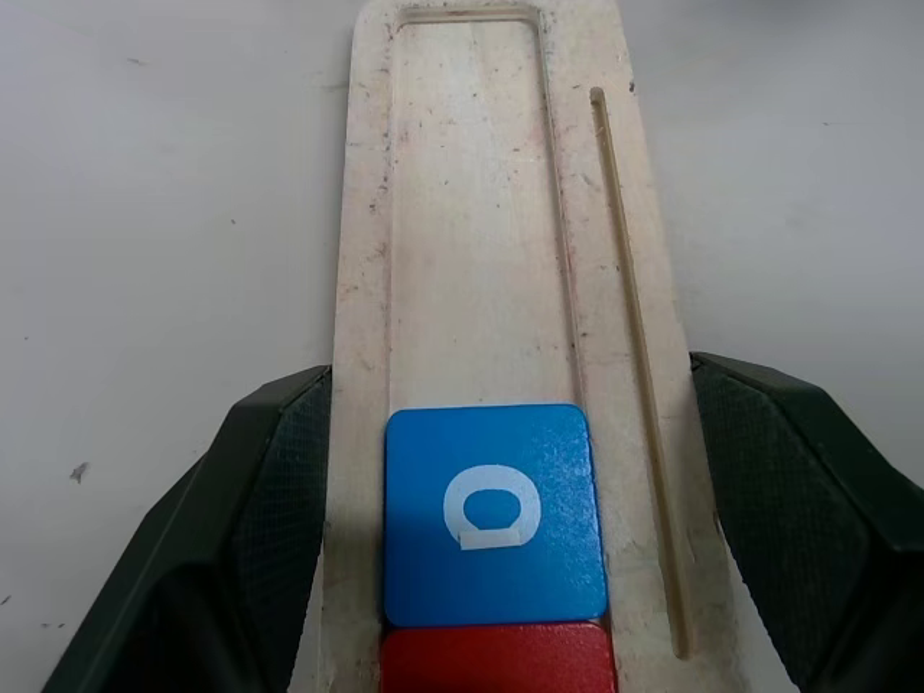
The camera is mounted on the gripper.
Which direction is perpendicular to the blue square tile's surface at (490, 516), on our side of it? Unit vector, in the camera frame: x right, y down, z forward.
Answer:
x=0.02, y=-0.35, z=-0.94
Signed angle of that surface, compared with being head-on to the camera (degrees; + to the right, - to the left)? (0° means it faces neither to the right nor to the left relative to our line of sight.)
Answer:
4
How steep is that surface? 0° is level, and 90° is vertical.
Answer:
2 degrees
